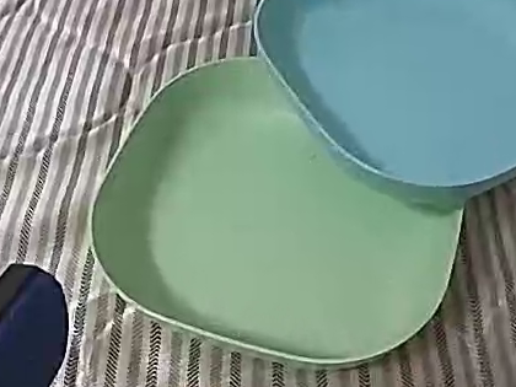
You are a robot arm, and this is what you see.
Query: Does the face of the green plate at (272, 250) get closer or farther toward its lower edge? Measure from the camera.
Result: Closer.
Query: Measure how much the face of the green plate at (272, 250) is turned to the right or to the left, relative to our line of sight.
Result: Left by 2 deg.
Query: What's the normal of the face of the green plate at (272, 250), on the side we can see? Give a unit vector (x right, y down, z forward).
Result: [-0.05, -0.56, -0.83]
